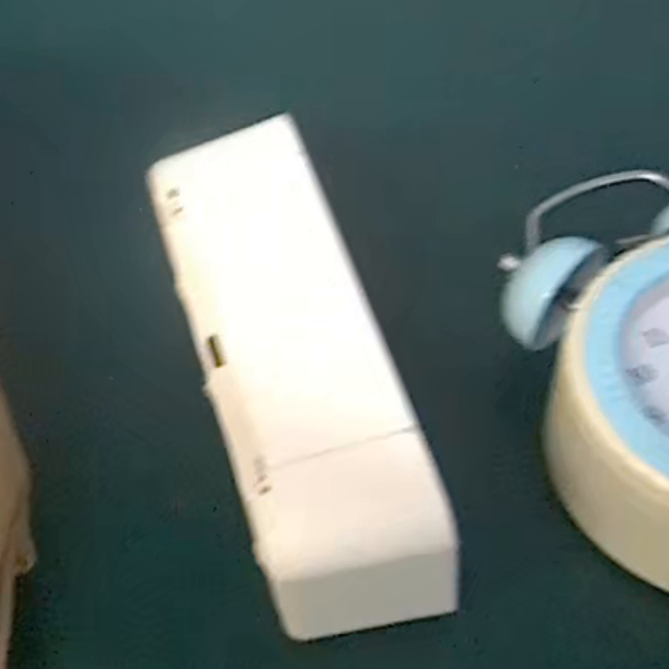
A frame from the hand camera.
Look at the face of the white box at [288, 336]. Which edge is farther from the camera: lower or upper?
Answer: Upper
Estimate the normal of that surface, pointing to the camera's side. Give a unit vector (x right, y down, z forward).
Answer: [0.02, -0.54, -0.84]
